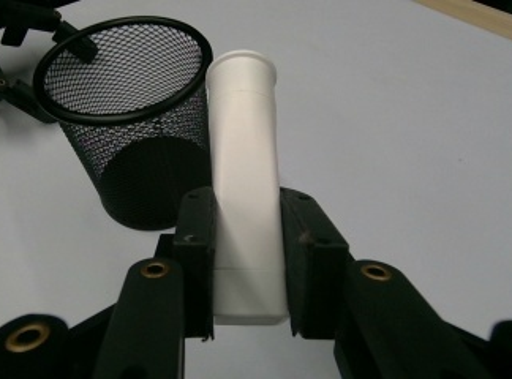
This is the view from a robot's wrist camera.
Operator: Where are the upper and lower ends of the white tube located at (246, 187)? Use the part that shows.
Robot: (241, 50) and (250, 324)
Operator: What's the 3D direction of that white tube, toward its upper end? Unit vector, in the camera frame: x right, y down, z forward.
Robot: x=-0.04, y=-0.91, z=0.41
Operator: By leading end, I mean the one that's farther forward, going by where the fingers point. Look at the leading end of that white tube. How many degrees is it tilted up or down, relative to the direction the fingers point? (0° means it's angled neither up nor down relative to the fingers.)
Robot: 48° up.
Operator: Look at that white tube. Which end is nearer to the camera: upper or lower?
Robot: The lower end.
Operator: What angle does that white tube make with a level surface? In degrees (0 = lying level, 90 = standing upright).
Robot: 13°.
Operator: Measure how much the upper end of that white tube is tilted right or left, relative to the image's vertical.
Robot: 2° left.
